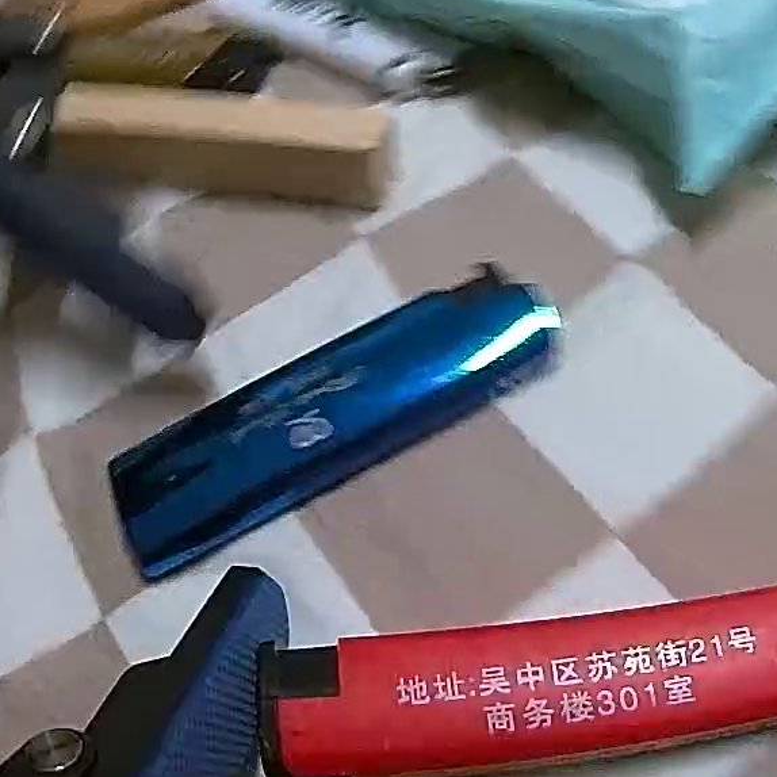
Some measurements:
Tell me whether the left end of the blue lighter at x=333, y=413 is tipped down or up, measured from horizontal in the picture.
Down

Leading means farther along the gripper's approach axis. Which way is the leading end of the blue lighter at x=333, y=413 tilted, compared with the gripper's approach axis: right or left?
Right

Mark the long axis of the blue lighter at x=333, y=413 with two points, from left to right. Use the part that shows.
x=115, y=529 and x=554, y=301

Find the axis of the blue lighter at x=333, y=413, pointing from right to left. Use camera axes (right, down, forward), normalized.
x=-0.89, y=0.45, z=-0.09

